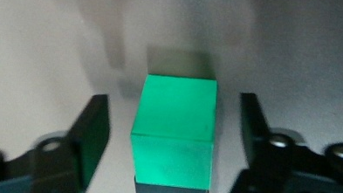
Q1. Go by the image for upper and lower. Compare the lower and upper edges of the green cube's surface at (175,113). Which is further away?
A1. The upper edge

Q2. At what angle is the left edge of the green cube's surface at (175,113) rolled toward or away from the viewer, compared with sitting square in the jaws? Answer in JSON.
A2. {"direction": "toward", "degrees": 2}

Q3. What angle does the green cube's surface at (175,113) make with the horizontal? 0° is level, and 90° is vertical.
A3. 89°

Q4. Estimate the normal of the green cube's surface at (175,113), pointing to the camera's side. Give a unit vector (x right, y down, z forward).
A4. (-0.02, -0.66, -0.75)

